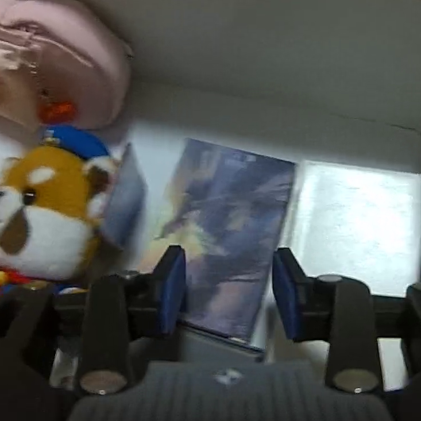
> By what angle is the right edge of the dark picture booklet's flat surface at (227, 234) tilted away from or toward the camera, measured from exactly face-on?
toward by 7°
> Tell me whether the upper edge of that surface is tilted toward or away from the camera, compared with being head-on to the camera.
away
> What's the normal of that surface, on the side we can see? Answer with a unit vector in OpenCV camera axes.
x=-0.15, y=-0.33, z=-0.93
